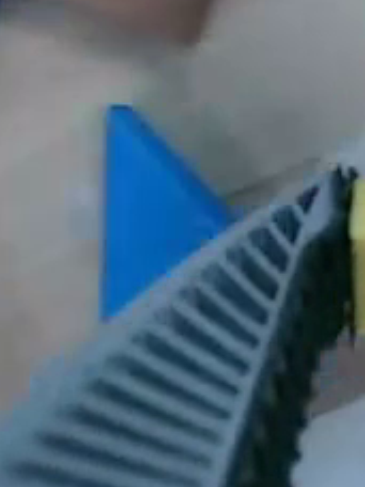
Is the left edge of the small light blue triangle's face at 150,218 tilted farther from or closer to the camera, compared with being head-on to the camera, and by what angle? Farther by 27°.
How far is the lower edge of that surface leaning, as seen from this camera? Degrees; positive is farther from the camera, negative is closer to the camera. 3
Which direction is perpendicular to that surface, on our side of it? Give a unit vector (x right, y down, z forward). [-0.43, 0.07, -0.90]
